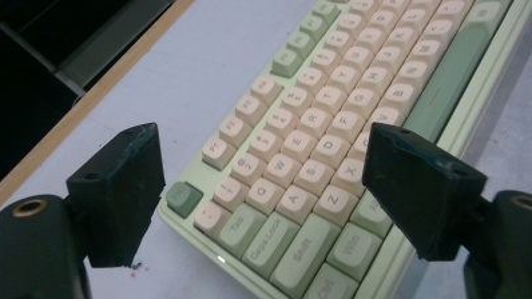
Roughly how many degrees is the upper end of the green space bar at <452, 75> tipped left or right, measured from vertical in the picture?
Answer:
30 deg right
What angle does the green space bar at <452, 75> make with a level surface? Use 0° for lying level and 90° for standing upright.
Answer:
0 deg
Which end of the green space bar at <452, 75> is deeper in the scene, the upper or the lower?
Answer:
The upper end
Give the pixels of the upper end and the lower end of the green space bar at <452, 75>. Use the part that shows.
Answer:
<496, 0> and <417, 136>
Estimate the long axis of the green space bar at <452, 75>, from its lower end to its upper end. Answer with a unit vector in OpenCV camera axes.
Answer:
(0.56, -0.77, 0.30)
